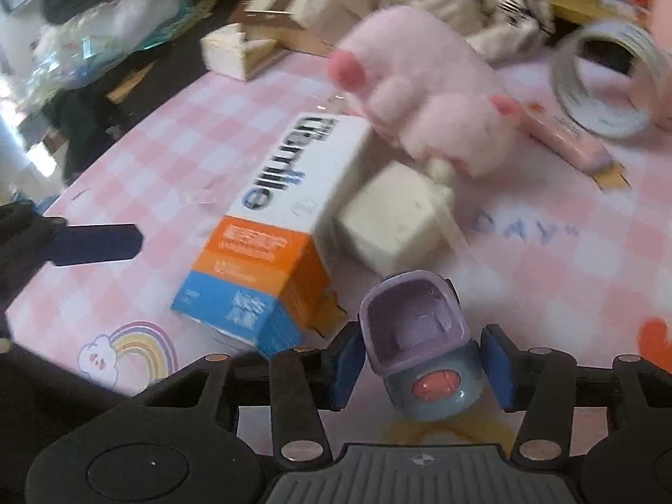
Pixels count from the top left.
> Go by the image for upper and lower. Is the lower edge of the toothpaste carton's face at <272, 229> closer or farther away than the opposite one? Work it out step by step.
Normal (right, down, forward): [-0.21, -0.57, -0.79]
Result: Closer
